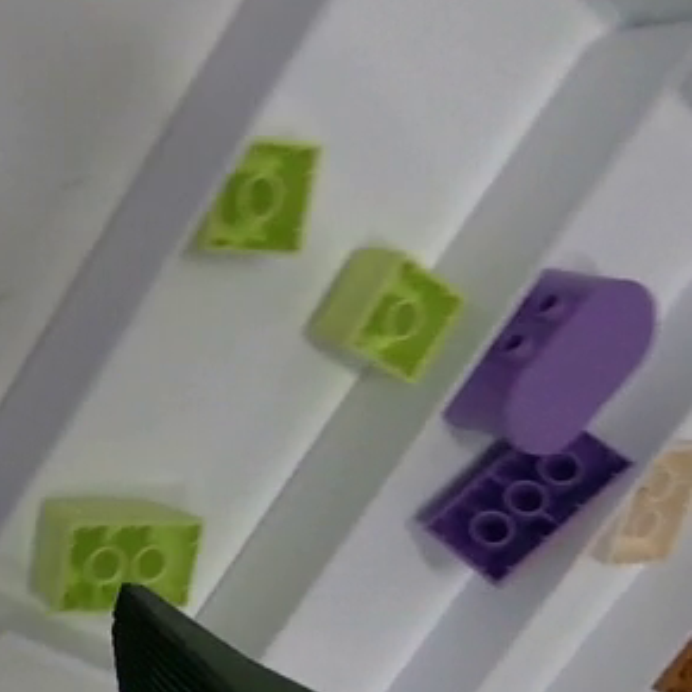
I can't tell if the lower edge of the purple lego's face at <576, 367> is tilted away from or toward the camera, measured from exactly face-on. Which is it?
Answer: away from the camera
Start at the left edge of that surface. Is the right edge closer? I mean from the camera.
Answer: no
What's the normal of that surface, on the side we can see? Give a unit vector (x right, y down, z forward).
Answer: x=0.61, y=0.23, z=-0.76
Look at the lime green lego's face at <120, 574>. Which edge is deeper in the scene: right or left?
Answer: the right edge
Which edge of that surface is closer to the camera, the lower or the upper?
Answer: the upper edge
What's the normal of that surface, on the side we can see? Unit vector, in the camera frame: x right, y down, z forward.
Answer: x=0.62, y=0.20, z=-0.76
